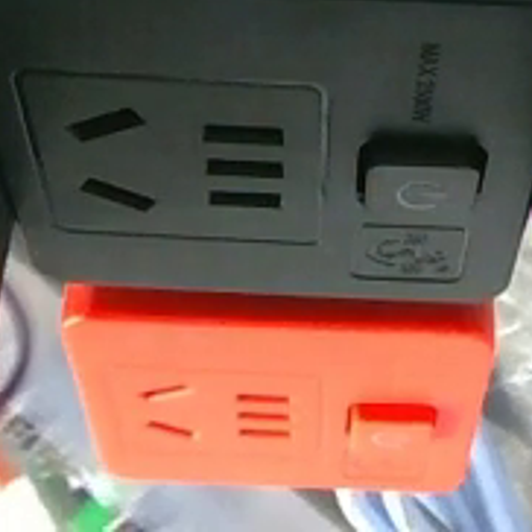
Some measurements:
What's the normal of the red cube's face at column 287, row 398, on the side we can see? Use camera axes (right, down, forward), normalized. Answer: x=-0.08, y=0.87, z=-0.48
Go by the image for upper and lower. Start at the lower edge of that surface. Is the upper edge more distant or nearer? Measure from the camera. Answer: Nearer.
